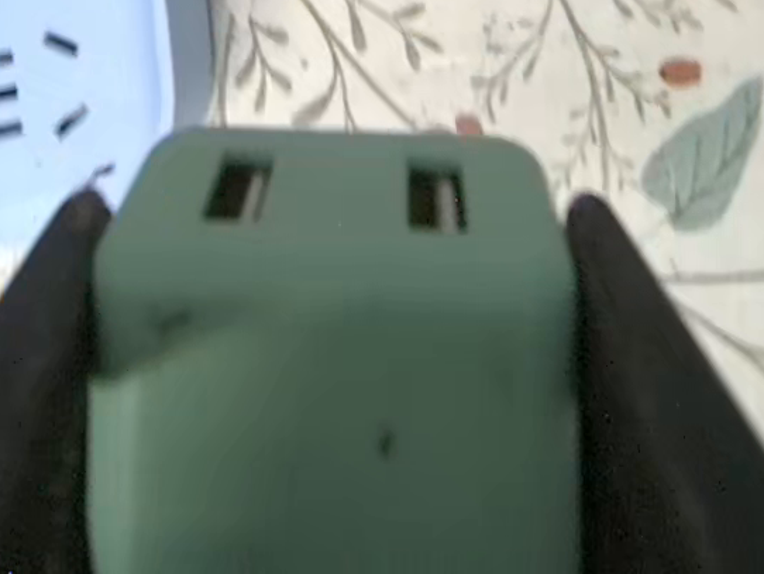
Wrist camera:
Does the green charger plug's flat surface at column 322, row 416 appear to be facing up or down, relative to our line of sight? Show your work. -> Normal (right, down, forward): [0.03, 0.43, -0.90]
Result: down
